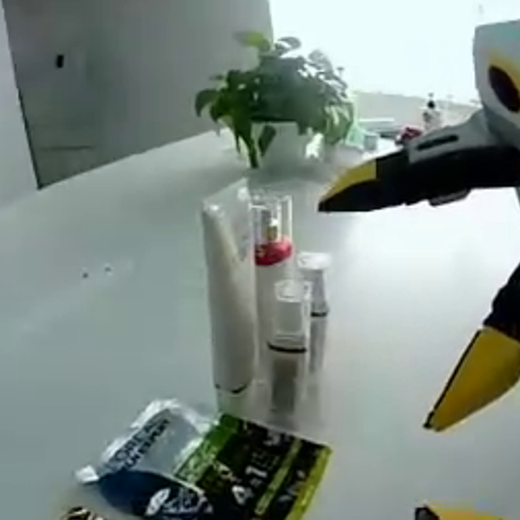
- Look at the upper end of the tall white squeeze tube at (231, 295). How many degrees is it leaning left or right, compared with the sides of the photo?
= 3° left
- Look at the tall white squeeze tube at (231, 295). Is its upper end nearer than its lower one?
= yes
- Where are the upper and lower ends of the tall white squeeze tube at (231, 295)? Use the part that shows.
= (223, 182) and (235, 407)
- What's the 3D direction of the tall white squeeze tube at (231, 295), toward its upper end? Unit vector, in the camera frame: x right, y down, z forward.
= x=-0.02, y=-0.91, z=-0.41
